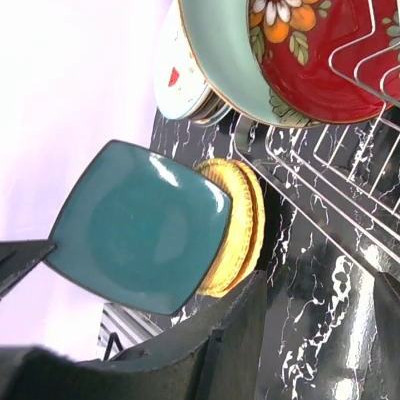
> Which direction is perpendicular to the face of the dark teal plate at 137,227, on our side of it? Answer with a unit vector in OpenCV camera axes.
(-0.04, -0.10, -0.99)
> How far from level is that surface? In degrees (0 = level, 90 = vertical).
58°
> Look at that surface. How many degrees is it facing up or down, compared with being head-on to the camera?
up by 2°
